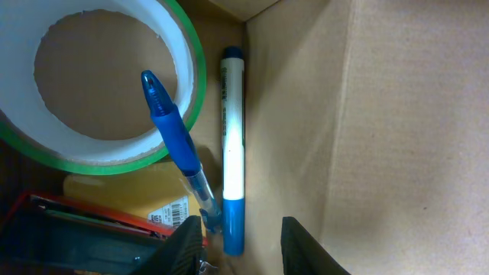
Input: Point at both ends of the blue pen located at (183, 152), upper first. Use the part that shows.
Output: (144, 70) and (221, 230)
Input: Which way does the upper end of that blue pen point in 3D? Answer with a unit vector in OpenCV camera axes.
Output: (-0.10, -0.64, -0.76)
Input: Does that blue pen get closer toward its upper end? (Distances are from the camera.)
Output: yes
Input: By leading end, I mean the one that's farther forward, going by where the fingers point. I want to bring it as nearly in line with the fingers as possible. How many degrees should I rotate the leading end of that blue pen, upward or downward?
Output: turn it upward by 64 deg
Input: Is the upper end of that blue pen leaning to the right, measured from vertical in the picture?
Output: no
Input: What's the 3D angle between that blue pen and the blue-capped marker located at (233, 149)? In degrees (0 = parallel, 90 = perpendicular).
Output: 50 deg
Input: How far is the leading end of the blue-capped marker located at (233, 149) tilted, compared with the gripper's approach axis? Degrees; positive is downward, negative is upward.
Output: -66
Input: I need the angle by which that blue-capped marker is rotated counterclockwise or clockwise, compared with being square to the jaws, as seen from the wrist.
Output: counterclockwise by 1 deg
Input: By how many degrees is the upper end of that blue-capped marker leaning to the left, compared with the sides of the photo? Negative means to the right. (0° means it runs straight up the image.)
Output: 1
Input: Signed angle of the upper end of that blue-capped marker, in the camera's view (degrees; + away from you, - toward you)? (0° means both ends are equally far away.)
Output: -3
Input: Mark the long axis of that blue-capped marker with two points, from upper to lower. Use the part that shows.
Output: (231, 46) and (235, 255)
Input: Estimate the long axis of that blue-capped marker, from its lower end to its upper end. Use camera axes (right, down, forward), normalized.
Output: (-0.02, -1.00, 0.00)
